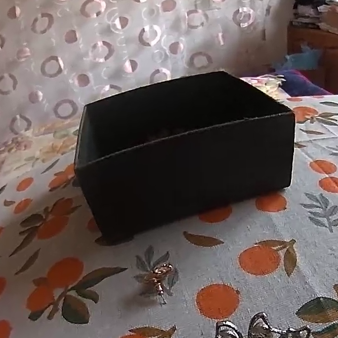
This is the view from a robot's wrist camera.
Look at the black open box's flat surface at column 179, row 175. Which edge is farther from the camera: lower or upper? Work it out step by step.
Normal (right, down, forward): x=0.21, y=0.47, z=-0.86
Result: the lower edge

